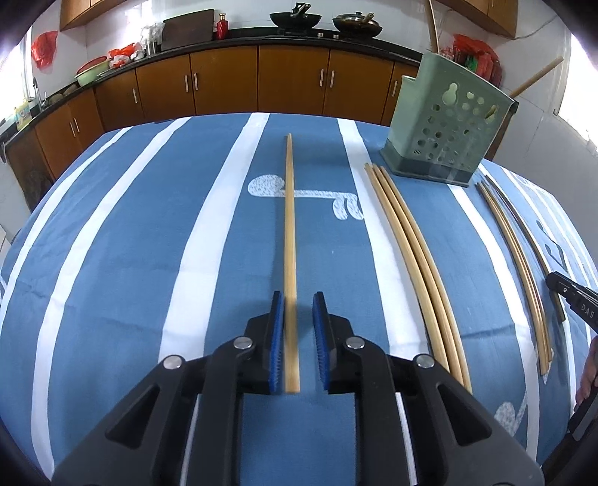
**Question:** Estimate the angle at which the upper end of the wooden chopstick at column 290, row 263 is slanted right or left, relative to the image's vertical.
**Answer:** 1° left

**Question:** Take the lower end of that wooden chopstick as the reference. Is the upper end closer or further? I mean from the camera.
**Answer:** Further

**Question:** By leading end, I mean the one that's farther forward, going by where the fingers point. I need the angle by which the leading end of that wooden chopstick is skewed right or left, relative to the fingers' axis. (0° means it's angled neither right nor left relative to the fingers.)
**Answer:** 2° left

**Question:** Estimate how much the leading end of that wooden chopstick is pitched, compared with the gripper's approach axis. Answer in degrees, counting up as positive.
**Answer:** 36

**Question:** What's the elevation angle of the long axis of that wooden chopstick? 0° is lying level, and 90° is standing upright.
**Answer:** 0°

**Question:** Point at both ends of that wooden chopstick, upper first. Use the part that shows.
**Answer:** column 289, row 133 and column 292, row 393

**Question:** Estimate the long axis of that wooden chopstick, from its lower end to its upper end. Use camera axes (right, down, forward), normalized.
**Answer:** [-0.03, -0.78, 0.63]

